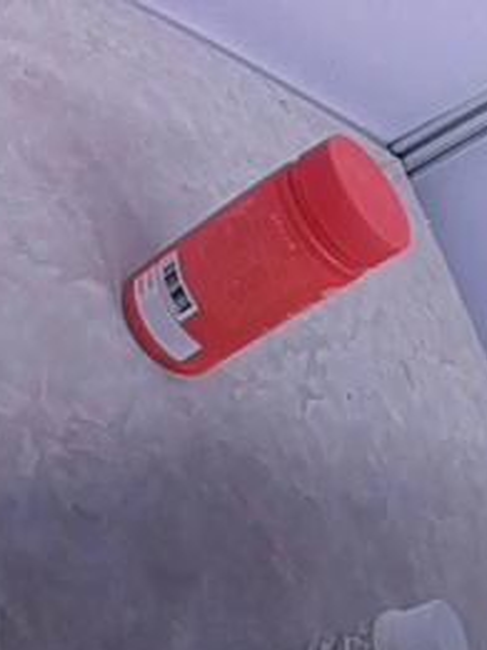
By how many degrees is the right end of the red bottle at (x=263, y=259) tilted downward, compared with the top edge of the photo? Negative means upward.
-34
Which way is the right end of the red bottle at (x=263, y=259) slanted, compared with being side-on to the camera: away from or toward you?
Toward
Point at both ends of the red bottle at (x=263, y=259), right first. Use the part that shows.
(x=388, y=178) and (x=141, y=345)
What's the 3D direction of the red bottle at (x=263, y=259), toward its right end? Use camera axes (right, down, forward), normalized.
(0.75, -0.50, -0.44)
